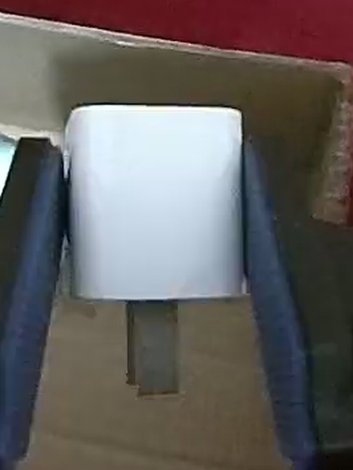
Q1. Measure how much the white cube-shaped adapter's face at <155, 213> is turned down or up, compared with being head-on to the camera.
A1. Down by 4°

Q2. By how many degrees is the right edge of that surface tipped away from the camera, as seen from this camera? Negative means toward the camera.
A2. 1

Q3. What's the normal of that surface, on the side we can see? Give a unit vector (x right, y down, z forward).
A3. (0.05, 0.09, -0.99)

